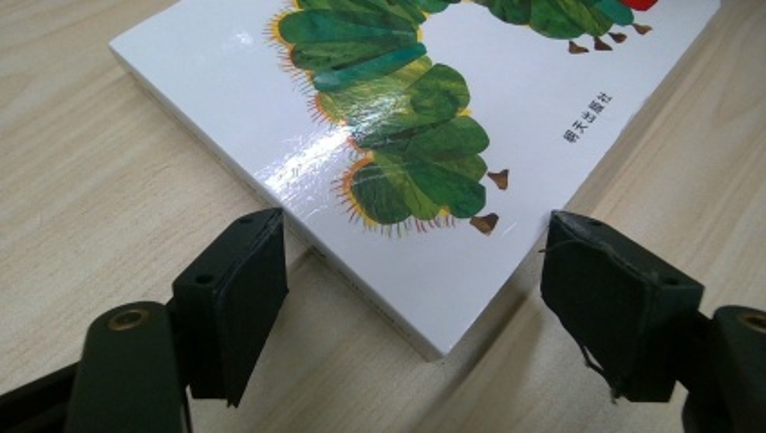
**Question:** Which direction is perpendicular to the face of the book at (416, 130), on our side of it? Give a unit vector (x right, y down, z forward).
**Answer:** [0.08, -0.38, -0.92]

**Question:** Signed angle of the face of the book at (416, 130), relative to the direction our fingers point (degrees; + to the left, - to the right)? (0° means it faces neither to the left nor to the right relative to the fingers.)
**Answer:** -6

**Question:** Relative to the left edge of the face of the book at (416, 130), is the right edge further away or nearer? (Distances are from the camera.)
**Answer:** Further away

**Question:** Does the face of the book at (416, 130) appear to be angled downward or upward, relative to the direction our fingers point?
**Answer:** Up

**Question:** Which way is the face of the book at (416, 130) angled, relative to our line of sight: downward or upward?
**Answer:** Up

